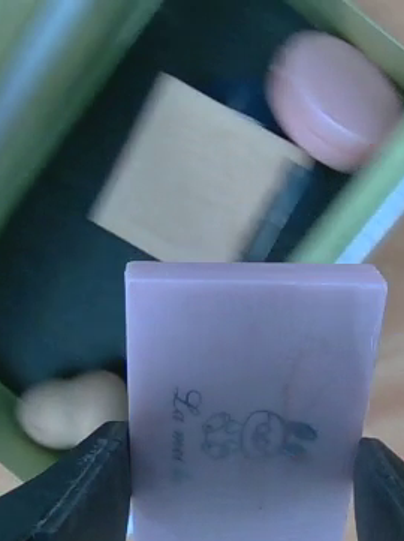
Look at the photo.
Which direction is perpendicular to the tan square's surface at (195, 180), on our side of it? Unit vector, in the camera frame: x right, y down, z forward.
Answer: (-0.23, 0.03, -0.97)
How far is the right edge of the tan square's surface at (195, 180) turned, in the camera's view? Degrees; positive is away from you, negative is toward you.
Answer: -14
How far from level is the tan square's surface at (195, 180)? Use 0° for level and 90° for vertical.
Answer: 4°
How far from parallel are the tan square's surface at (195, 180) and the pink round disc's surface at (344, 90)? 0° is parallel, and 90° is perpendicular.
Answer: 45°
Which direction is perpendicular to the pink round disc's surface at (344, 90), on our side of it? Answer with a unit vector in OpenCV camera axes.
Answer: (0.35, -0.43, -0.83)
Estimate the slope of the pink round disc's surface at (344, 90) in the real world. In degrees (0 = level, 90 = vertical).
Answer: 44°
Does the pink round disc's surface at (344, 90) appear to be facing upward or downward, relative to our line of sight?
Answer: up
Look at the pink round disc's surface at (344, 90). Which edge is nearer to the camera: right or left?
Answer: left
